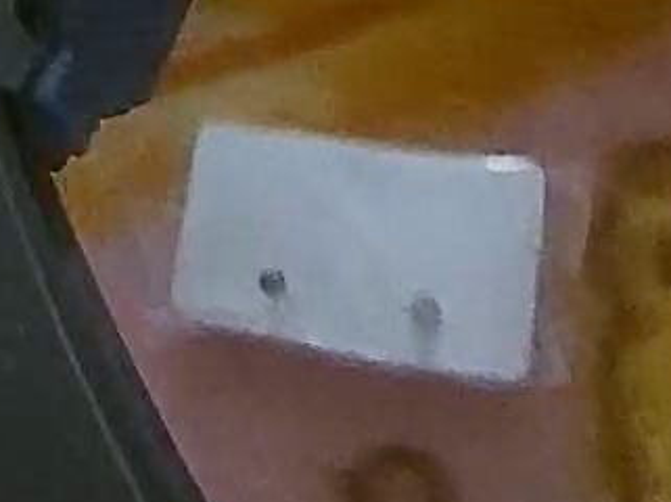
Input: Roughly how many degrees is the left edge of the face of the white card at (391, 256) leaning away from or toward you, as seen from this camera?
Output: 16 deg away
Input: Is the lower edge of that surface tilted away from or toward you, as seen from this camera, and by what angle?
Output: 1 deg away
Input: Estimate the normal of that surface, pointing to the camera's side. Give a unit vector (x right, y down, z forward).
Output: [-0.31, 0.00, -0.95]
